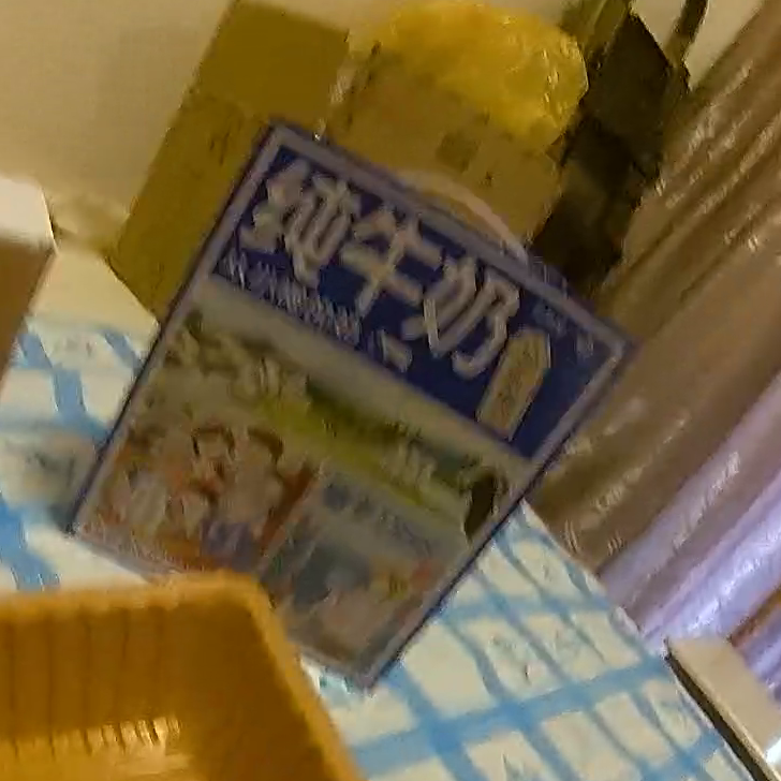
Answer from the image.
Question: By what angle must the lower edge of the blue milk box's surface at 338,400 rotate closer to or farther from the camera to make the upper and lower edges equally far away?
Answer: Turn it closer to the camera by 17 degrees.

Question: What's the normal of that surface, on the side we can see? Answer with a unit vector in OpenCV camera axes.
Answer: x=0.02, y=0.27, z=-0.96

